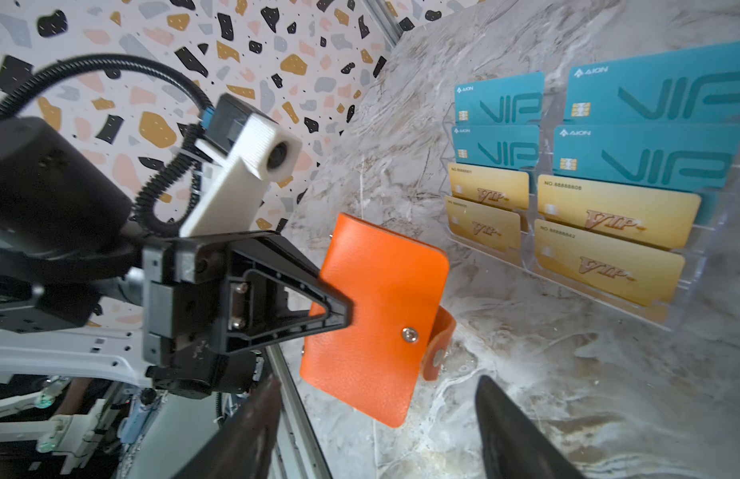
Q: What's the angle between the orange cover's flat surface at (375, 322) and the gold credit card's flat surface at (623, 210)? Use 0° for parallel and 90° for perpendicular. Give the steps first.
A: Normal (right, down, forward): x=-0.32, y=0.09, z=-0.94
Other normal: x=-0.79, y=0.51, z=-0.34
Result: 51°
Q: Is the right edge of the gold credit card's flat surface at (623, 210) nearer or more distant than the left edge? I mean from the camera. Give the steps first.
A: Normal (right, down, forward): x=-0.79, y=0.51, z=-0.34
Result: Nearer
